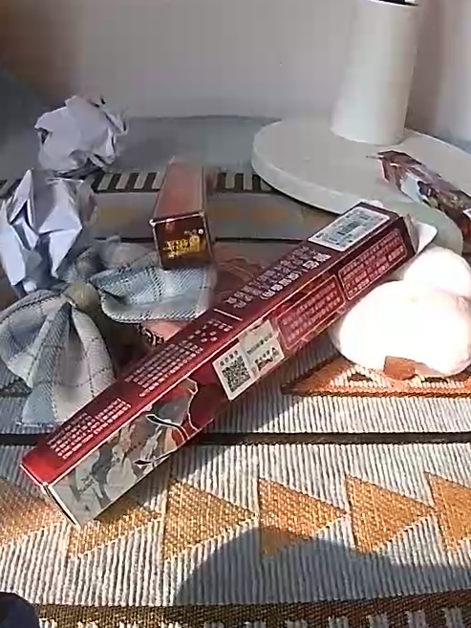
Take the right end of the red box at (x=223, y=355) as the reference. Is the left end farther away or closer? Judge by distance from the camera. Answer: closer
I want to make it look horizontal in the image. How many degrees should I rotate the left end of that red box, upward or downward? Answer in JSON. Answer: {"turn": "up", "degrees": 39}
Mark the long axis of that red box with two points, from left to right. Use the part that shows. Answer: (x=49, y=501) and (x=402, y=215)
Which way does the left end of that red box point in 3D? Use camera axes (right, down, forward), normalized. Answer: x=-0.69, y=0.53, z=-0.49
